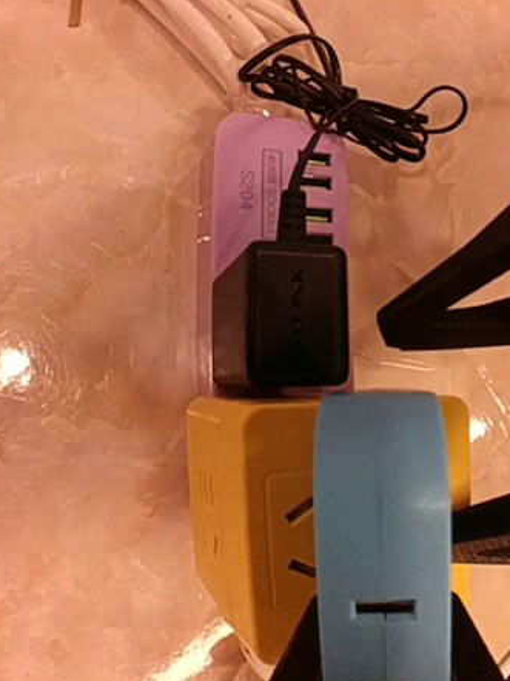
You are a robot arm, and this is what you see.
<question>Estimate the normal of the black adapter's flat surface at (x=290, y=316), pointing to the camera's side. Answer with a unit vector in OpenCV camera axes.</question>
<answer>(0.15, -0.08, -0.98)</answer>
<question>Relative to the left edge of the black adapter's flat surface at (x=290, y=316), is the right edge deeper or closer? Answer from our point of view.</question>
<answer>Deeper</answer>
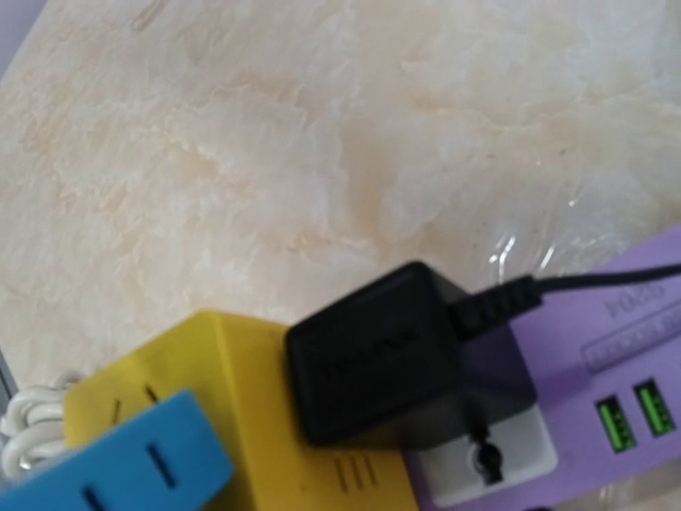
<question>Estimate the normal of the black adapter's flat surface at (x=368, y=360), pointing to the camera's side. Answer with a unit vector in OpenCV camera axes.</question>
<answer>(-0.55, -0.29, -0.78)</answer>
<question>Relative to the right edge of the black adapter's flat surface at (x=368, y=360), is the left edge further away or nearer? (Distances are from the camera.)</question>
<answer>Further away</answer>
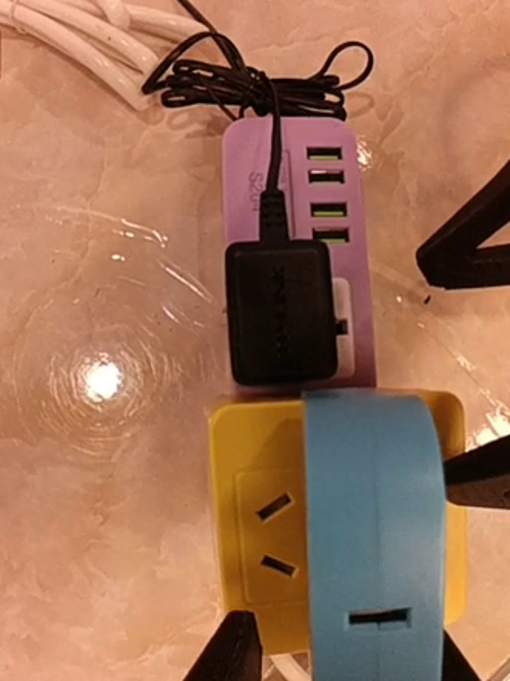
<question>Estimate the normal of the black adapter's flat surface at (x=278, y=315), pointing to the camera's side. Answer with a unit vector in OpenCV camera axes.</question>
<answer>(0.00, -0.04, -1.00)</answer>
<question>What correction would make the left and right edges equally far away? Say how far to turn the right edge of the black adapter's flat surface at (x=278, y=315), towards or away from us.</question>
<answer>Turn it towards us by 2°</answer>
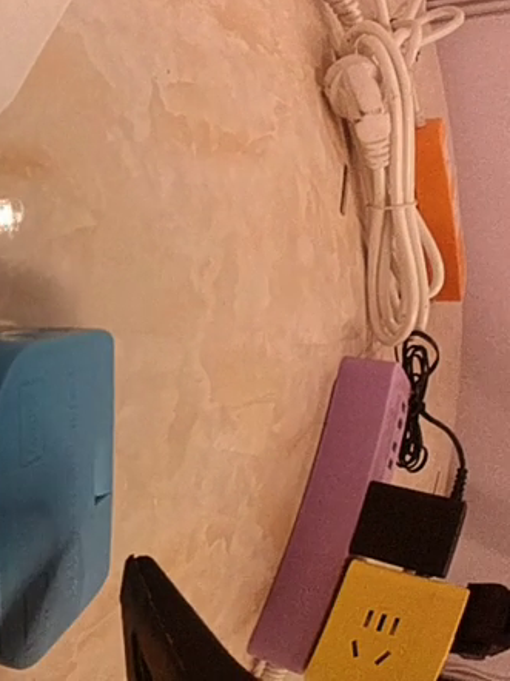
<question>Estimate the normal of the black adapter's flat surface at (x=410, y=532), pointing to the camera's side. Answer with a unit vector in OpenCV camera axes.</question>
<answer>(-0.41, -0.40, -0.82)</answer>
